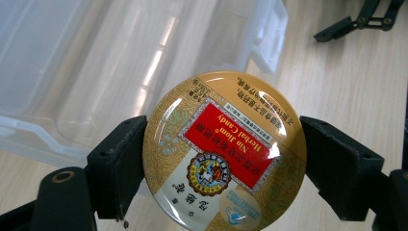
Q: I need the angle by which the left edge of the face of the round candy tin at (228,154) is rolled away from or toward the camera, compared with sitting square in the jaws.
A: 2 degrees toward
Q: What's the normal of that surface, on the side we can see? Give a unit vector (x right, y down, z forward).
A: [0.04, -0.06, -1.00]
